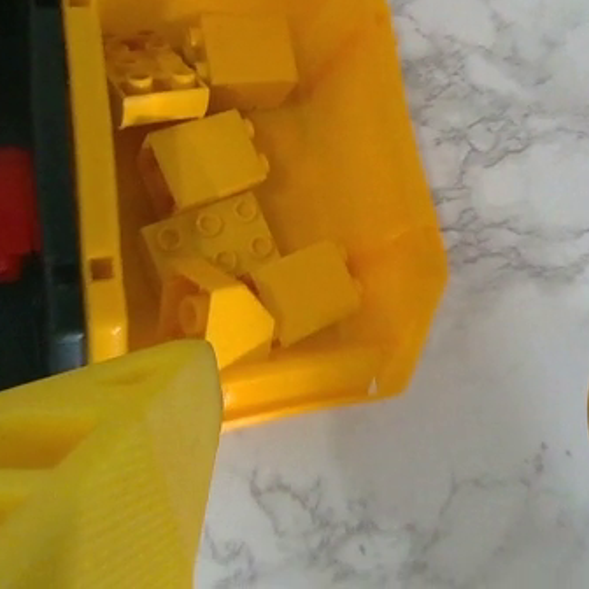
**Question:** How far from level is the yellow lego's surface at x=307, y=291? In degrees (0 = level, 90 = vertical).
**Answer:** 2°

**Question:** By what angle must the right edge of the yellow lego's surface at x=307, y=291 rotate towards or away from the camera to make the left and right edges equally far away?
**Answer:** turn it towards the camera by 21°

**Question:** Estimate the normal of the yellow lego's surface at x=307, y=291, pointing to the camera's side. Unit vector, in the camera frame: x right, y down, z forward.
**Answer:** [0.34, -0.18, -0.92]

